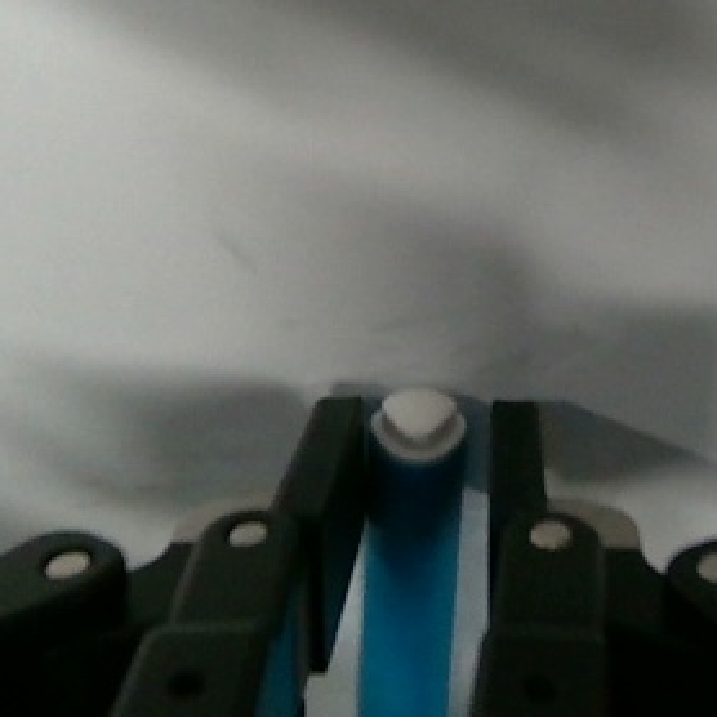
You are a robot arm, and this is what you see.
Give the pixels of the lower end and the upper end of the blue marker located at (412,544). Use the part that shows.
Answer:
(398,716) and (424,390)
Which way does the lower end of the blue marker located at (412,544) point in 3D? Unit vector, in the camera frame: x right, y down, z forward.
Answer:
x=-0.05, y=0.90, z=0.44
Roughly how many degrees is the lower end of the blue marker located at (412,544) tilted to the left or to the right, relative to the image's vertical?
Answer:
5° left
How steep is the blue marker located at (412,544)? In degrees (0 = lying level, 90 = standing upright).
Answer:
4°
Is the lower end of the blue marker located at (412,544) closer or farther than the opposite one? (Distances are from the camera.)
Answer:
farther
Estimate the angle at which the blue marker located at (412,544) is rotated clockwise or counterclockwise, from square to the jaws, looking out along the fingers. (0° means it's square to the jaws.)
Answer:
6° CW
